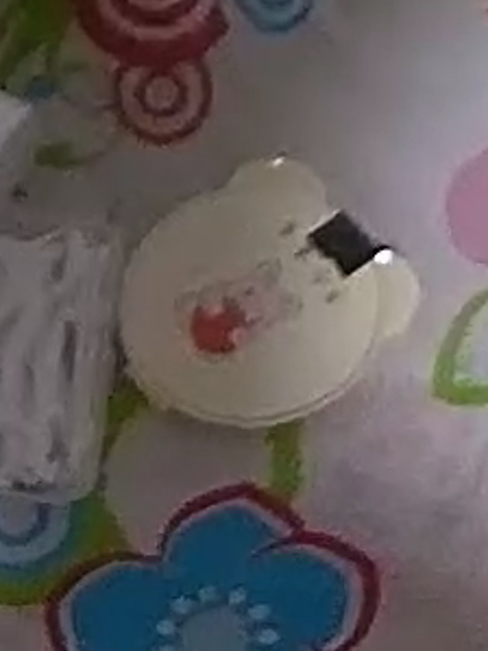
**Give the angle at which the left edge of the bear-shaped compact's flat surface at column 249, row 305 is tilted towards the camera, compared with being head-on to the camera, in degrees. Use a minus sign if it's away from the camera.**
3

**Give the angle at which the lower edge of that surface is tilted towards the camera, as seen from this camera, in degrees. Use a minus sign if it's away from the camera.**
7

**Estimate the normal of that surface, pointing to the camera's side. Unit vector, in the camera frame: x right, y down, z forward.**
(0.04, -0.10, -0.99)

